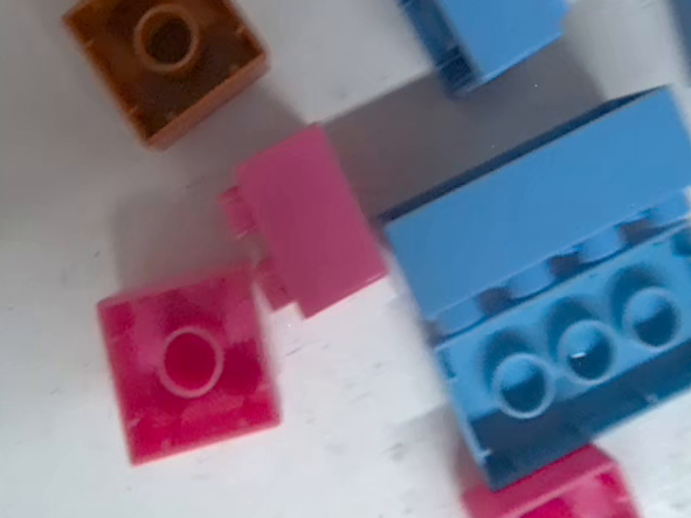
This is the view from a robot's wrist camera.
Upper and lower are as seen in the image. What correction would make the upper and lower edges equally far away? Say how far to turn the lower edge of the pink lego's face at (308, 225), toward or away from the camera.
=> turn it toward the camera by 1°
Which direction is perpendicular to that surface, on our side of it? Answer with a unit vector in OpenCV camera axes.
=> (0.07, 0.06, -1.00)
